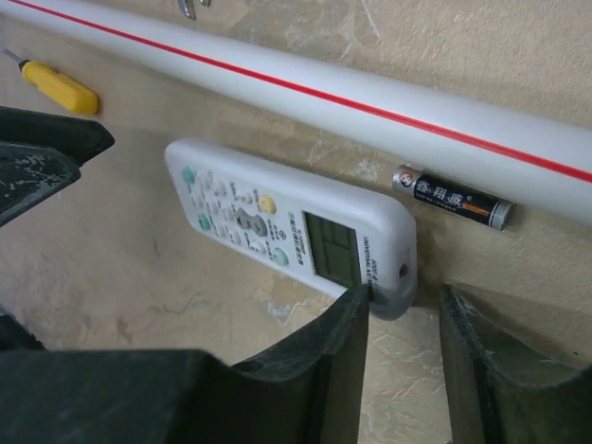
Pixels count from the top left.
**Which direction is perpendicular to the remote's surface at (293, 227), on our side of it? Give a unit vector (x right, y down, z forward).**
x=-0.72, y=0.42, z=-0.56

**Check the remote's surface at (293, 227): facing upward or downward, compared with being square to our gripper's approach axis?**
Up.

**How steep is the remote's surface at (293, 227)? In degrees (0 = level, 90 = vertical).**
22°.

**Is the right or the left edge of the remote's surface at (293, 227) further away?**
Left.

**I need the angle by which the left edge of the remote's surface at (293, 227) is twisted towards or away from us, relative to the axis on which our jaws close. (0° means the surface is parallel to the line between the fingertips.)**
Away by 33°.

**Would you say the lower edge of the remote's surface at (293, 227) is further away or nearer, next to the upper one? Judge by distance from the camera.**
Further away.

